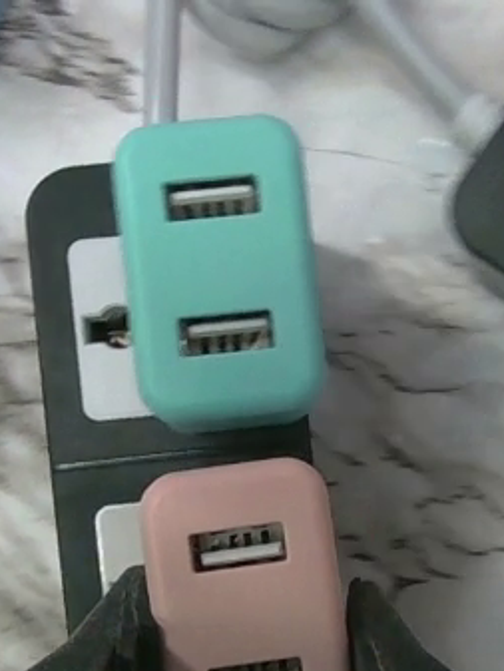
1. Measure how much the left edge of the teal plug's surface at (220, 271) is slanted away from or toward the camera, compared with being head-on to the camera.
2 degrees away.
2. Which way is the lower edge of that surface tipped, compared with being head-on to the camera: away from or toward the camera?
Toward.
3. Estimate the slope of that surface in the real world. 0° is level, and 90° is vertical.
22 degrees.
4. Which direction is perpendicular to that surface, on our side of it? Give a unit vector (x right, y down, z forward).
[0.00, -0.14, -0.99]
